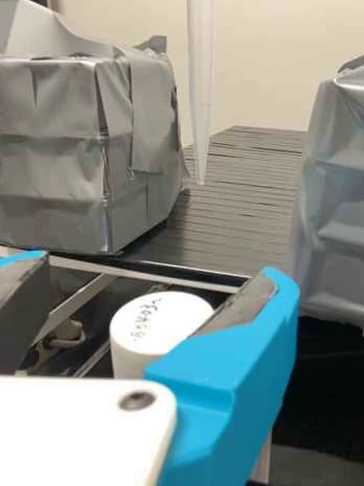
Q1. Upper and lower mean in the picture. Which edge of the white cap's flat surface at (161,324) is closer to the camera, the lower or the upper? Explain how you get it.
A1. Normal (right, down, forward): [-0.03, -0.87, -0.48]
Result: lower

